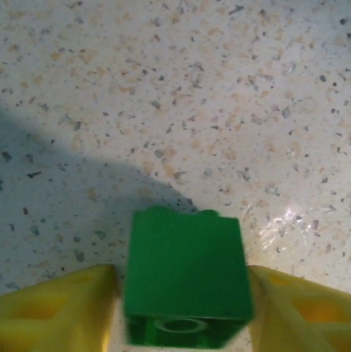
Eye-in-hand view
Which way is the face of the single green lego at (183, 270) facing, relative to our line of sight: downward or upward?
Upward.
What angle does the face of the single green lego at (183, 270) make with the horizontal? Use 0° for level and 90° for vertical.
29 deg.
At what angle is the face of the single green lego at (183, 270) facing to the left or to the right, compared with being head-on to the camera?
7 deg to the right.
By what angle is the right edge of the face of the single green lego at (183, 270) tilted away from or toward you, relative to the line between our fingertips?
7 deg away from me.
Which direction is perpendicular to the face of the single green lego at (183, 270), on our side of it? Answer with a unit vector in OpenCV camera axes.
(0.10, -0.45, -0.89)
